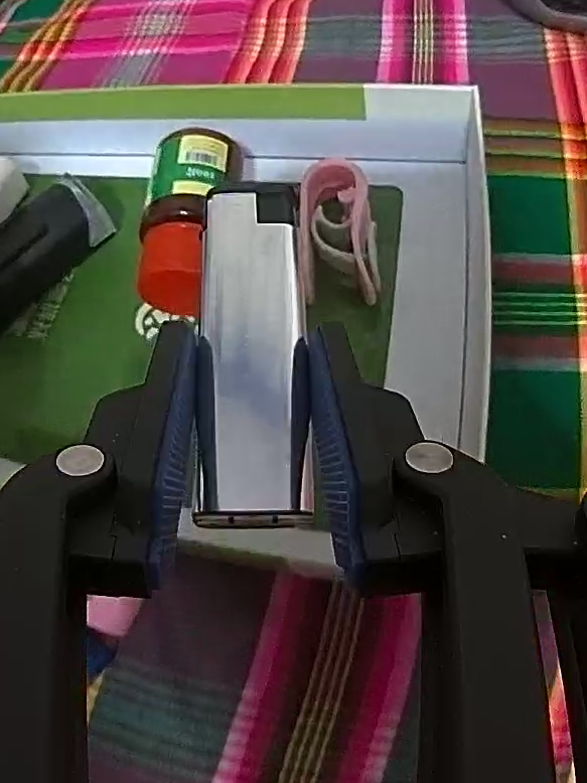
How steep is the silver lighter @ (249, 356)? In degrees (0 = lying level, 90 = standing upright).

8°

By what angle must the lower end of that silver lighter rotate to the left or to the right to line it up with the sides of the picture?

0°

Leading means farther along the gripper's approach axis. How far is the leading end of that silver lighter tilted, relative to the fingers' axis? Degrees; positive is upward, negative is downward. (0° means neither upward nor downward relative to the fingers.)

41

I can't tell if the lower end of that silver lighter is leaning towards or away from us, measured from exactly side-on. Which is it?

towards us

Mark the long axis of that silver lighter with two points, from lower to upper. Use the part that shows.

(249, 527) and (248, 184)

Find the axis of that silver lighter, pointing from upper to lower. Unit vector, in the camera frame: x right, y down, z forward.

x=0.03, y=0.96, z=-0.26

